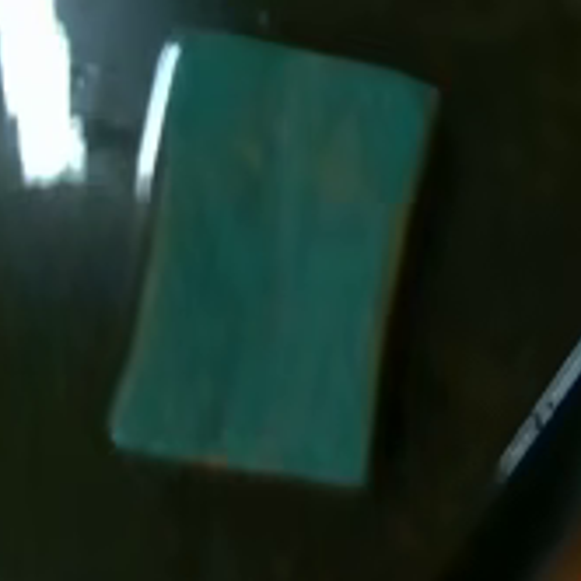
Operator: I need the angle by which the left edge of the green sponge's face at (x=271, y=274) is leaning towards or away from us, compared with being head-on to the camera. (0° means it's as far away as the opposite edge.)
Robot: away from us by 5°
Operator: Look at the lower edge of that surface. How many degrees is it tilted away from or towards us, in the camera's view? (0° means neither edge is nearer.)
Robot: away from us by 2°
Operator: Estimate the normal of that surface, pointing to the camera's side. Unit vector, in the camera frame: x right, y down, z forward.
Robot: x=-0.08, y=0.04, z=-1.00
